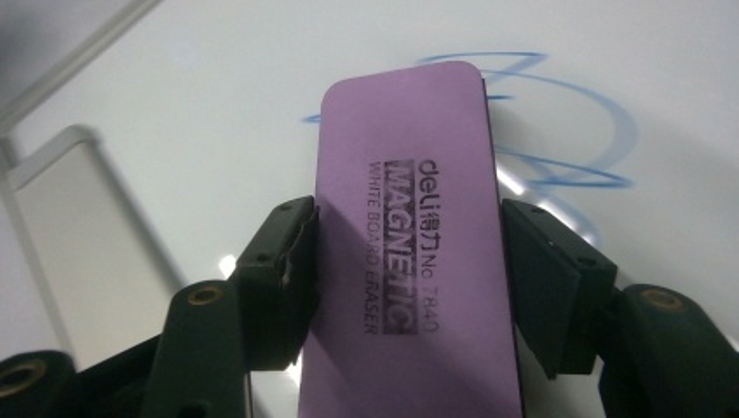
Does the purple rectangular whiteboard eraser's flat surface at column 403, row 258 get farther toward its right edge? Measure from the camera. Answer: no
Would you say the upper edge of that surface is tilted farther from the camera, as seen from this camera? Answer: yes
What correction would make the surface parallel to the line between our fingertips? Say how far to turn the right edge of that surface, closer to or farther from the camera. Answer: turn it farther from the camera by 15°
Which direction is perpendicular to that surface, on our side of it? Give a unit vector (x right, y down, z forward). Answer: (-0.26, -0.31, -0.91)
